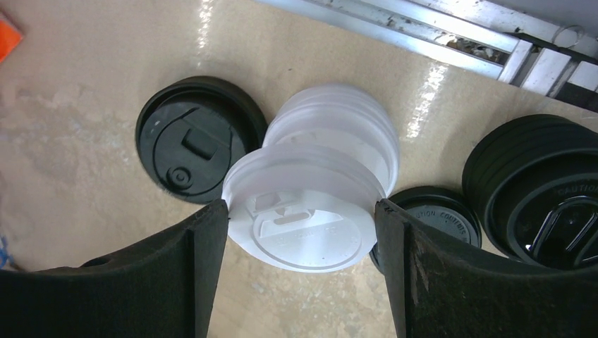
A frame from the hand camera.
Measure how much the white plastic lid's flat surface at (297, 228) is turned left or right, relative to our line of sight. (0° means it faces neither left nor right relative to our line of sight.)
2° left.
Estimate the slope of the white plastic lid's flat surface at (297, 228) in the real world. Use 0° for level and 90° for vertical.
14°.
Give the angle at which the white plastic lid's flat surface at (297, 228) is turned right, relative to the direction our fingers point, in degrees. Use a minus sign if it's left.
0
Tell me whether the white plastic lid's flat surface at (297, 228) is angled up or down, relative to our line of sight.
Down.
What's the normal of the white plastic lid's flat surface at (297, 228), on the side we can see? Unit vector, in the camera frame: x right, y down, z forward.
x=-0.01, y=0.64, z=-0.77
